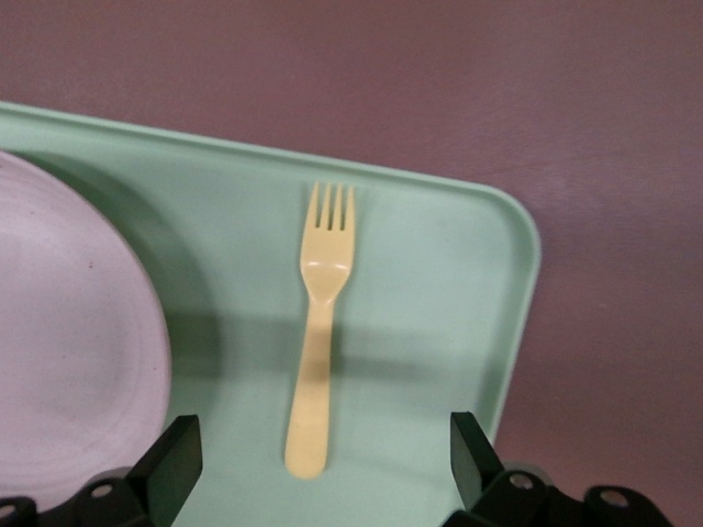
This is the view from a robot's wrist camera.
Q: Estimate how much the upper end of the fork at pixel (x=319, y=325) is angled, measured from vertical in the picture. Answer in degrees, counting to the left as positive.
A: -6
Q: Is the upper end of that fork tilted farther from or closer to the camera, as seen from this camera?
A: closer
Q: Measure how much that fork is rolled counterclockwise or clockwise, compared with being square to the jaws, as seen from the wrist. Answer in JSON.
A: {"direction": "CW", "degrees": 7}
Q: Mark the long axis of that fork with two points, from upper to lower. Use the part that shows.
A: (x=334, y=185) and (x=304, y=478)
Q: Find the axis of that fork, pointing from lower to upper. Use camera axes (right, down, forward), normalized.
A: x=0.11, y=-0.98, z=-0.18
